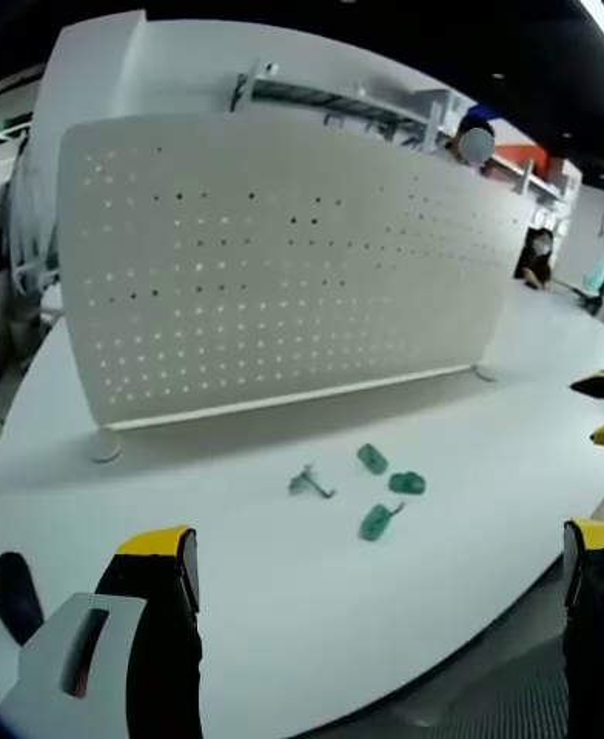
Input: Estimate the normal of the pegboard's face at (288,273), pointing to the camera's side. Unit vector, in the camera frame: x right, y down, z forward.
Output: x=0.36, y=0.52, z=-0.77
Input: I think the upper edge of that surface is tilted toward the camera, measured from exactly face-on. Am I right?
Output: yes
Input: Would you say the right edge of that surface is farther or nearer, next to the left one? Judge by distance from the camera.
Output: farther
